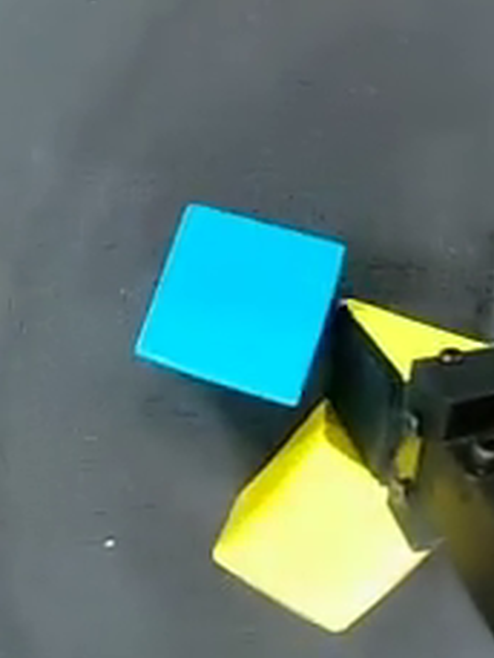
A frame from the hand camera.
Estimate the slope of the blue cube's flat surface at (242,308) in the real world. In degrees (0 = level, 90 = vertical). 4°.
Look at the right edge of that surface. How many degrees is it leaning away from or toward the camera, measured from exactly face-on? Toward by 2°.
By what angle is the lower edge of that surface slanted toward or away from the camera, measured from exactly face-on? Toward by 8°.
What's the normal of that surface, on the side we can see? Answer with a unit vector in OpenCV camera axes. (-0.02, -0.11, -0.99)
